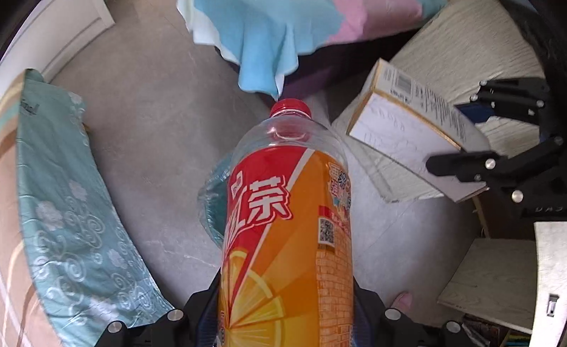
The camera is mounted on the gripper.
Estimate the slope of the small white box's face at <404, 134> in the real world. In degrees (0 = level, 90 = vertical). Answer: 66°
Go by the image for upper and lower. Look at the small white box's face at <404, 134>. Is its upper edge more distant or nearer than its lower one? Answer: Nearer
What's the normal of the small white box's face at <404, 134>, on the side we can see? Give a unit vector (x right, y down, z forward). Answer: x=-0.35, y=0.68, z=-0.64
